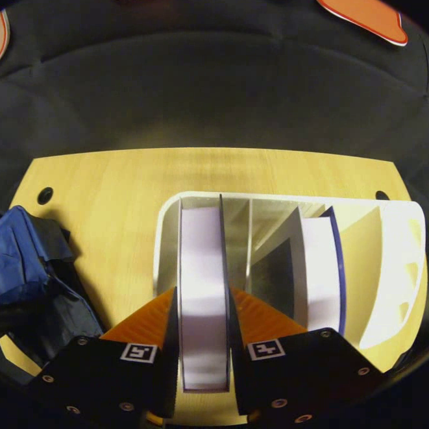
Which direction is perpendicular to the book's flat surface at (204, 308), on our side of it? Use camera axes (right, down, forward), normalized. x=0.03, y=-0.48, z=-0.87
